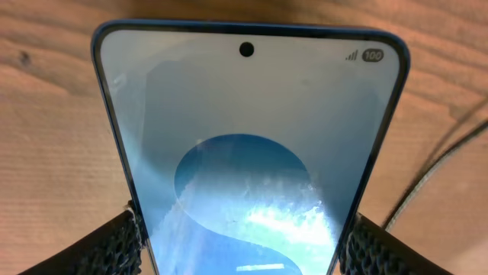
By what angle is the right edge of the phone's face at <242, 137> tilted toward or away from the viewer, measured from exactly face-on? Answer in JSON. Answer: {"direction": "toward", "degrees": 3}
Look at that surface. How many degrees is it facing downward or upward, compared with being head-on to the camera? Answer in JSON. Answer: {"direction": "down", "degrees": 27}
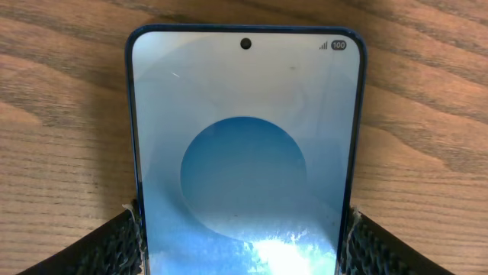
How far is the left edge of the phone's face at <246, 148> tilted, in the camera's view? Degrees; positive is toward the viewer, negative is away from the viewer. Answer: 3
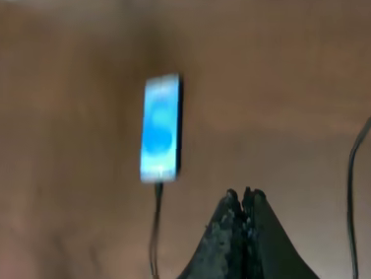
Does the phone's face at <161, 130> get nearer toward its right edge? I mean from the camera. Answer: Yes
